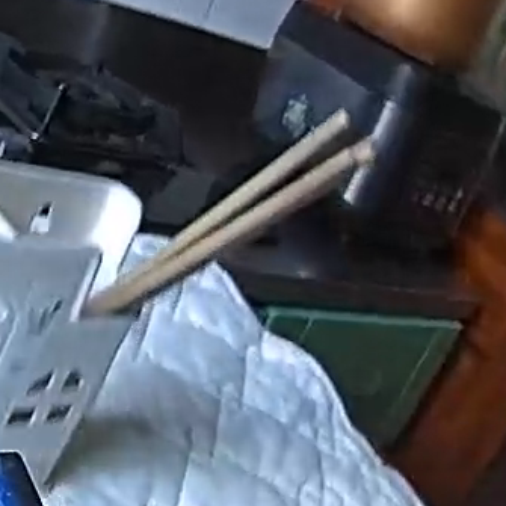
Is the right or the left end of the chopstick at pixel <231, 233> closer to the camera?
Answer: right
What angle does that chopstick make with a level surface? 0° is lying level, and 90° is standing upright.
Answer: 55°
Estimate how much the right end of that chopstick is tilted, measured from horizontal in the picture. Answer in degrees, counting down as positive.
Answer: -30
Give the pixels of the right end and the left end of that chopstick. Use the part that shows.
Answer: <375, 148> and <84, 315>
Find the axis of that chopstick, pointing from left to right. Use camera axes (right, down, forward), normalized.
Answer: x=0.85, y=-0.45, z=-0.27
